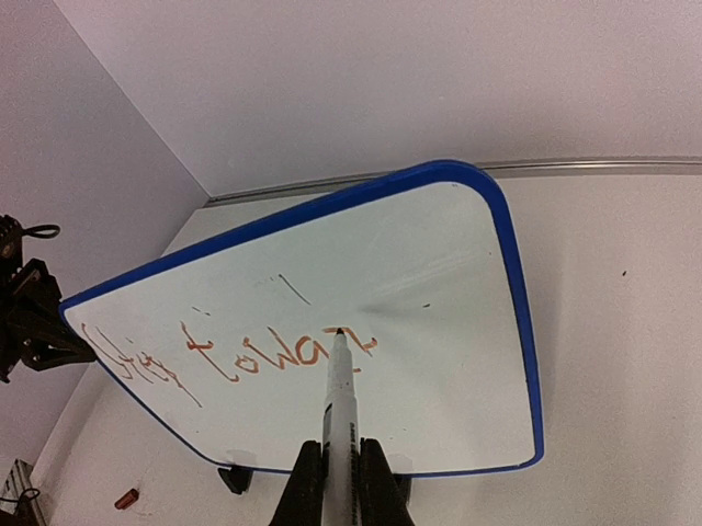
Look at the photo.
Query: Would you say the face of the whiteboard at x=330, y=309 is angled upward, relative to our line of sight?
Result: No
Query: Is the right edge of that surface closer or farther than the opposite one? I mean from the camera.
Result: Closer
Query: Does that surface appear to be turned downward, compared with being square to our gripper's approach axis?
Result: Yes
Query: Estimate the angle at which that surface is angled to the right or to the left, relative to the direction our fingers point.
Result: 13° left
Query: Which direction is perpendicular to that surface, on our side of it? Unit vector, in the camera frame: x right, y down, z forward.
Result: [-0.21, 0.58, -0.79]
